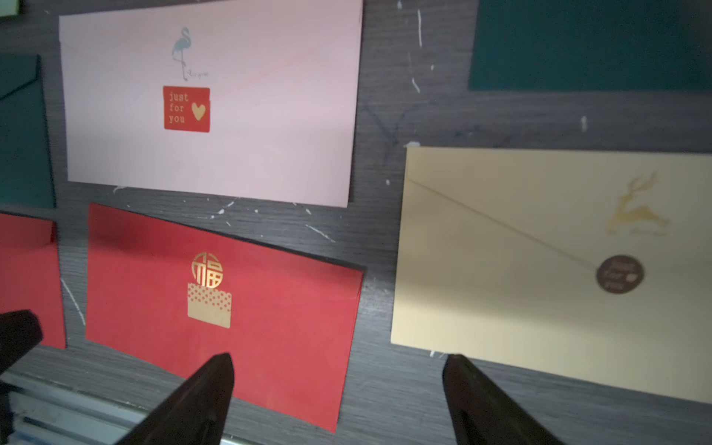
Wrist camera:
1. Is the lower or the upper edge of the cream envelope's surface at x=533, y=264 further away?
lower
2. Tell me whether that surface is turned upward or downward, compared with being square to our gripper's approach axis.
up
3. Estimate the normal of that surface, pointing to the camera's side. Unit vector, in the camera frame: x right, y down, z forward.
(-0.18, 0.13, -0.97)
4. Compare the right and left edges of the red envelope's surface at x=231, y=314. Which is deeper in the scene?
left
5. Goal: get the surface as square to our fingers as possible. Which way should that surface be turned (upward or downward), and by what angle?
turn it 18 degrees down
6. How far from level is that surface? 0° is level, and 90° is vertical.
0 degrees
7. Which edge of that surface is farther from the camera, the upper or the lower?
lower
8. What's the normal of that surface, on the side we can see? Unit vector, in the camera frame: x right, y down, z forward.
(-0.18, 0.14, -0.97)
